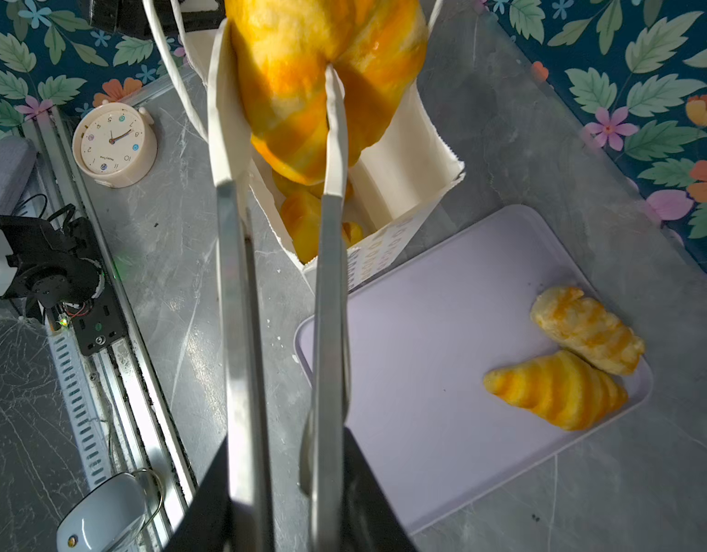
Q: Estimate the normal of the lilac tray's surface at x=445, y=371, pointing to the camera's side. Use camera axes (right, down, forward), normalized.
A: x=0.11, y=-0.18, z=-0.98
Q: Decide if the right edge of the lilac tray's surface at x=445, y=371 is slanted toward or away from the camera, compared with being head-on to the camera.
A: Away from the camera
